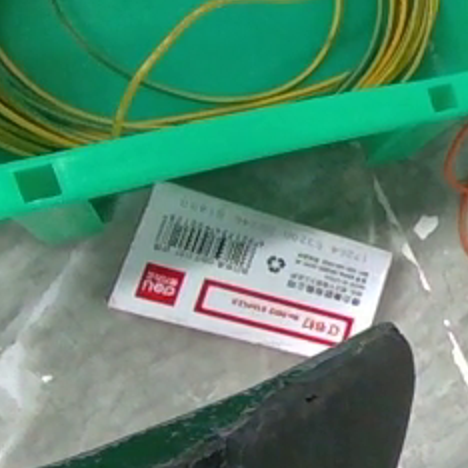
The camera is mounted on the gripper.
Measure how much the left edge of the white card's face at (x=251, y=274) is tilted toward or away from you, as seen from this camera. Toward me by 3 degrees.
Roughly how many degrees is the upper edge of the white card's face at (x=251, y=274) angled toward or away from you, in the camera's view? Away from me by 3 degrees.
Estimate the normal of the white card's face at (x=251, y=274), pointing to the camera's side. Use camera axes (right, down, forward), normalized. [0.03, -0.09, -1.00]
